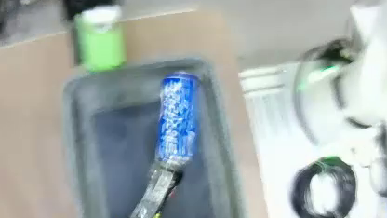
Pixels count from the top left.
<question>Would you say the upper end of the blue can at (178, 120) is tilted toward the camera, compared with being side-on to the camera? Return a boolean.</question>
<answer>False</answer>
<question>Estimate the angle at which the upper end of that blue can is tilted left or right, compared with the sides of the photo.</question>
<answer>5 degrees right.</answer>
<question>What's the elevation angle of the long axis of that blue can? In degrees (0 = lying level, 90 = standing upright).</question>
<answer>1 degree.</answer>
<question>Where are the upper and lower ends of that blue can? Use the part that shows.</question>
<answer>(181, 72) and (173, 167)</answer>
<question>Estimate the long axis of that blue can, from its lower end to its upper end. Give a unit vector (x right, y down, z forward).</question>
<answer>[0.07, -0.96, 0.28]</answer>
